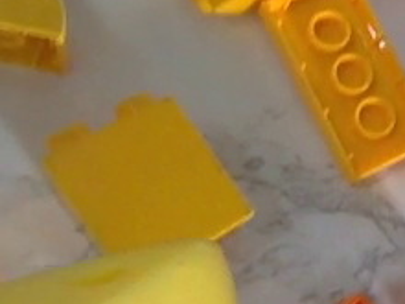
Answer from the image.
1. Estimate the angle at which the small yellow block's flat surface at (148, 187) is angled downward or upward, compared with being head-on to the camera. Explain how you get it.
Normal (right, down, forward): x=0.07, y=-0.21, z=-0.98
Result: 10° up.
